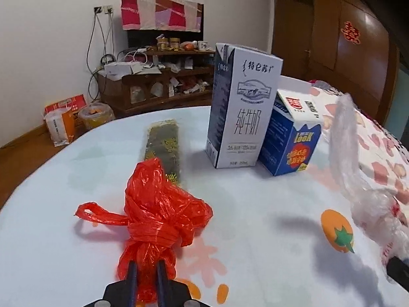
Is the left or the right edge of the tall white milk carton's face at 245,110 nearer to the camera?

Left

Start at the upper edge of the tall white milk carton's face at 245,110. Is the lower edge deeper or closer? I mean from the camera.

Deeper

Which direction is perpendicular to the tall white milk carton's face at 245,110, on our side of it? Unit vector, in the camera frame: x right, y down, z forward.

[0.32, 0.54, -0.77]

